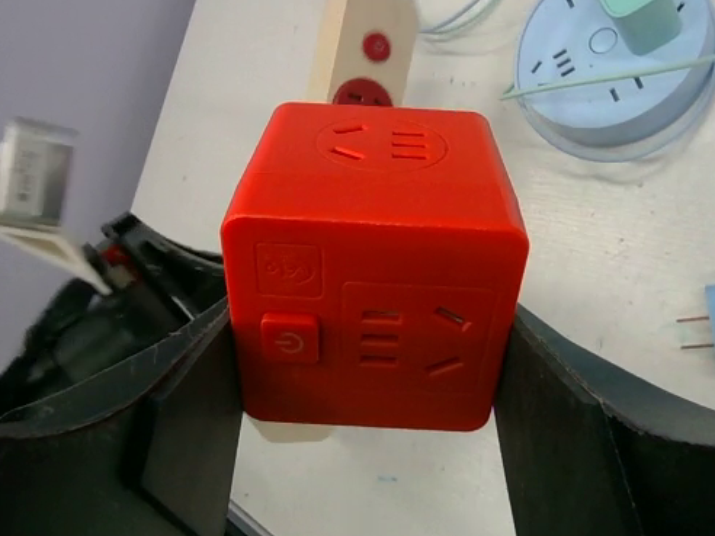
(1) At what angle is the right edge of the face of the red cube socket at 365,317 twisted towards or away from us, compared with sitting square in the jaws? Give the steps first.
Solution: Normal (right, down, forward): (-0.05, 0.54, -0.84)
Line between the fingertips: (1.00, 0.00, -0.03)
Result: Towards us by 1°.
